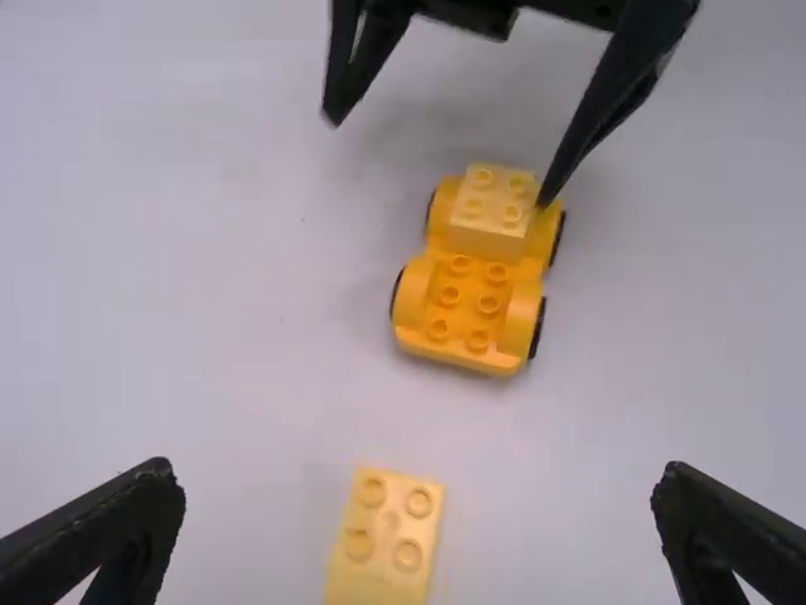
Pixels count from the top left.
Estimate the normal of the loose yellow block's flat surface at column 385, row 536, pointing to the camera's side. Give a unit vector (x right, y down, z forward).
x=-0.04, y=-0.50, z=-0.87
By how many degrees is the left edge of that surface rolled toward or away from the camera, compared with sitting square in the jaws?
1° away
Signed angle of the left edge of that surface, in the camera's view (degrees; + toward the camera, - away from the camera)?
-4
